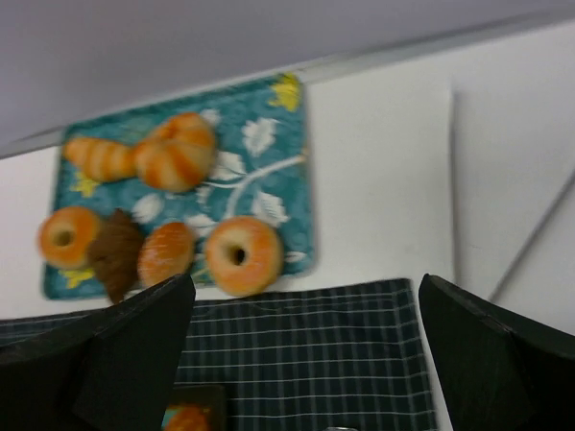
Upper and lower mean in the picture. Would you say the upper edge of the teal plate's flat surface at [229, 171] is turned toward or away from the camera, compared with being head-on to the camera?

away

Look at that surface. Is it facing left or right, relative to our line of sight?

left

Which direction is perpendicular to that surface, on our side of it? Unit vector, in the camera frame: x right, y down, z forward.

(-0.29, -0.30, -0.91)

